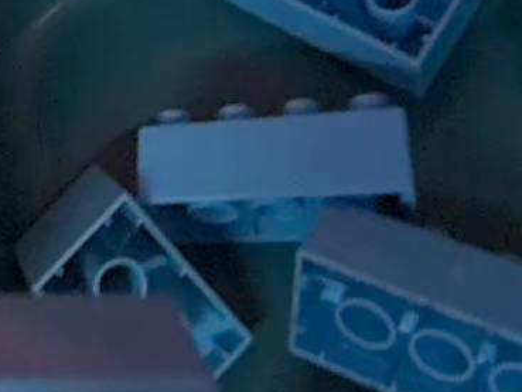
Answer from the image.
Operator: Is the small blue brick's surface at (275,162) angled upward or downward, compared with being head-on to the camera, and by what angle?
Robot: Upward by 21°.
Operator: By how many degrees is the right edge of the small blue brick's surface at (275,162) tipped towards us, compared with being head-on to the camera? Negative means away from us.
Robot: 8
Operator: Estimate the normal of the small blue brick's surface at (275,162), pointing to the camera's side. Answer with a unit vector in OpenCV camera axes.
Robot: x=-0.14, y=-0.33, z=-0.93
